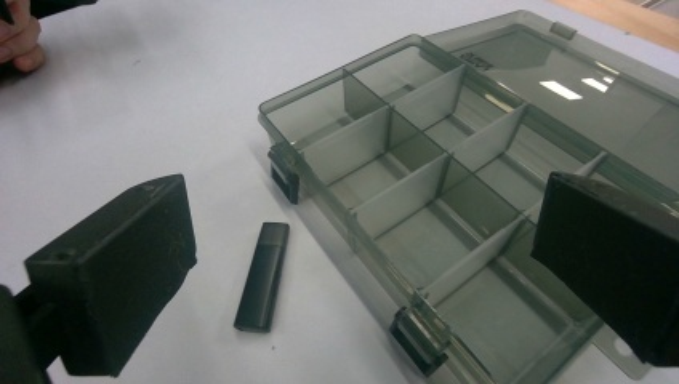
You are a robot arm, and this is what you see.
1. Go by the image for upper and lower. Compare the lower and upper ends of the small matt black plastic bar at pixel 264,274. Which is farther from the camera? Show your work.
Ends: upper 277,222; lower 250,331
Axis, lower to upper (right, down, forward): [0.10, -0.80, 0.59]
Result: upper
